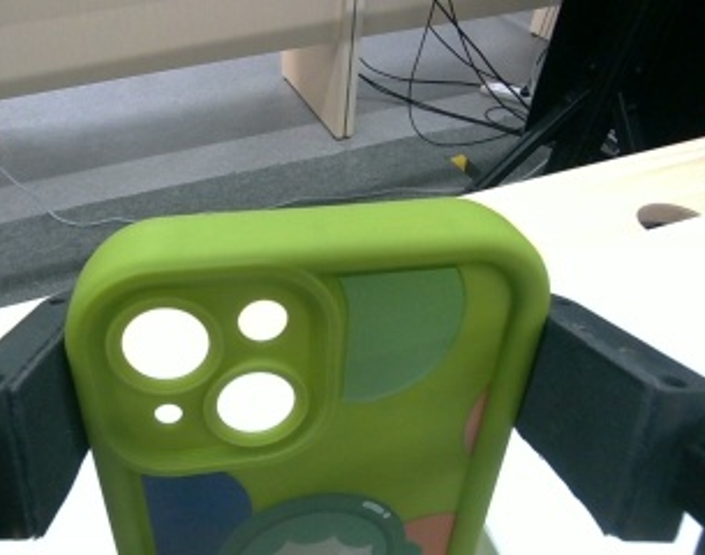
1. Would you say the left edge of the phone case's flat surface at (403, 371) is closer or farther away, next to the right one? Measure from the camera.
closer
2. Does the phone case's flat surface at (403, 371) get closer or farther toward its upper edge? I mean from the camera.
closer
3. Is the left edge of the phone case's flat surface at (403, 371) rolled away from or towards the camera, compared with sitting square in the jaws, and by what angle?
towards the camera by 7 deg
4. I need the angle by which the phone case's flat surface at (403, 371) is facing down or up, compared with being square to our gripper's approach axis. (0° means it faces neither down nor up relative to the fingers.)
down by 9 deg
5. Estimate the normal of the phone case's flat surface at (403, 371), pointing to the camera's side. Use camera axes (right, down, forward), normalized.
x=0.28, y=0.46, z=-0.84
